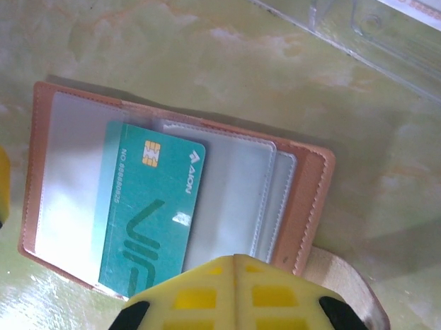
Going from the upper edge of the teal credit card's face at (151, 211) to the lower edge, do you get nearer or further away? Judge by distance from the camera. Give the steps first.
Normal (right, down, forward): (-0.35, 0.09, -0.93)
Result: further away
